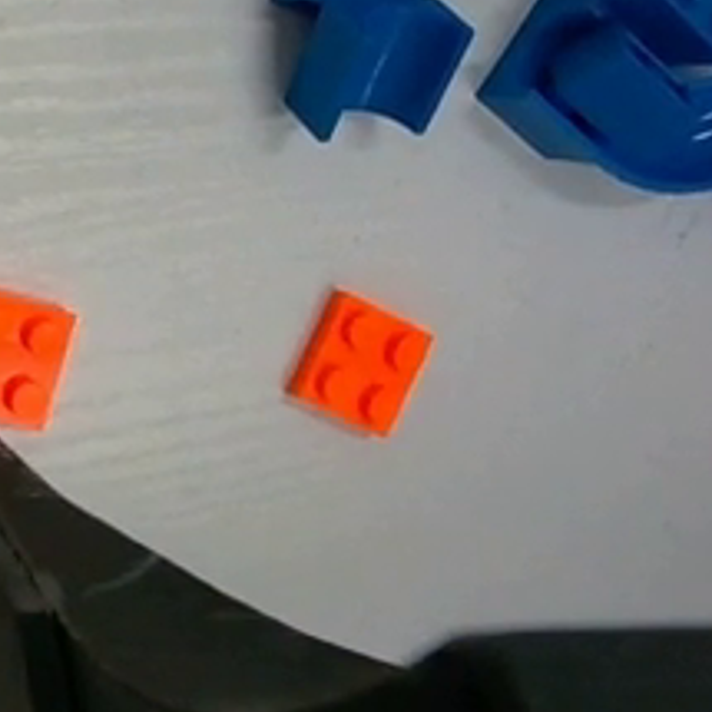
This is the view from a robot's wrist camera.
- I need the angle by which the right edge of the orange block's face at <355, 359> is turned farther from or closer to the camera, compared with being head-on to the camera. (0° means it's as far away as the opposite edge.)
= Farther by 34 deg
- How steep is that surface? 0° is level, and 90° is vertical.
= 4 deg
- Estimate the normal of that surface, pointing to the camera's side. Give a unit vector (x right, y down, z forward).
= [0.55, 0.18, -0.82]
